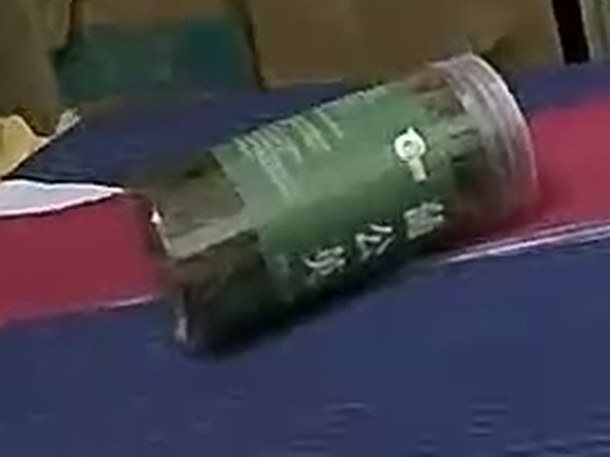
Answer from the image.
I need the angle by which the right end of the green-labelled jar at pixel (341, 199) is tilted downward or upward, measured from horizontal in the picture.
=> Up by 25 degrees
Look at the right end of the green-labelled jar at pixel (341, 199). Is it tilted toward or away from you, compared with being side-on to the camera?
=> Away
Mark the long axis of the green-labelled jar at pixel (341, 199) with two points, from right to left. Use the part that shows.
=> (526, 116) and (158, 285)
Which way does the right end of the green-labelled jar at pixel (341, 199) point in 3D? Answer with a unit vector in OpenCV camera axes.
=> x=0.87, y=-0.40, z=0.30
